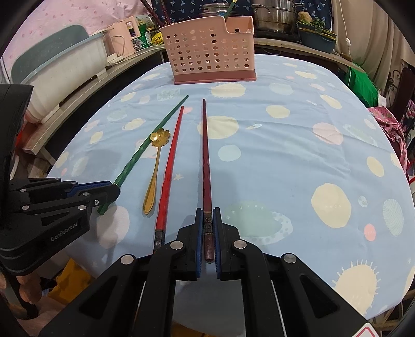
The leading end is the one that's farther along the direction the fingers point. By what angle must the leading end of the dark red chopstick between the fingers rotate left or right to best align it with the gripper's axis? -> turn it right by 3 deg
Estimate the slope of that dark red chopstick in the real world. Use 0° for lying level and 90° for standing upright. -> 3 deg
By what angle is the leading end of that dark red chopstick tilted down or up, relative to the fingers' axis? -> up by 36 deg
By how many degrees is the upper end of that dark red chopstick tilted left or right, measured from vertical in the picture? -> left by 2 deg
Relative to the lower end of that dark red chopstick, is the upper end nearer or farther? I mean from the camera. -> farther
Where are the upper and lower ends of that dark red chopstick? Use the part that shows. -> (x=203, y=98) and (x=210, y=262)
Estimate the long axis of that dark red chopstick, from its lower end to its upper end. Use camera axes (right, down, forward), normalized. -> (-0.03, -0.75, 0.66)
